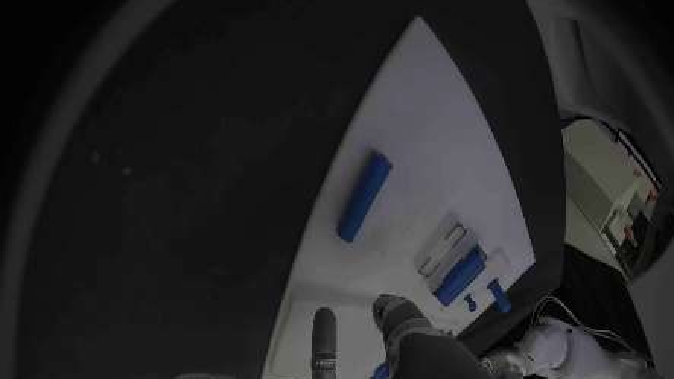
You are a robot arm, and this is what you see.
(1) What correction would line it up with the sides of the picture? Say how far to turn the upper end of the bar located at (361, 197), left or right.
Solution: turn it 28° left
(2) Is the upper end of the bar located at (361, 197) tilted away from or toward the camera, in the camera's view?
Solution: toward the camera
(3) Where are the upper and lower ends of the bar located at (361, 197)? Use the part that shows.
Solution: (384, 156) and (341, 238)
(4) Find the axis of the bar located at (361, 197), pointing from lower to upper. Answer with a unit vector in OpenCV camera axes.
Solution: x=0.45, y=-0.84, z=-0.30
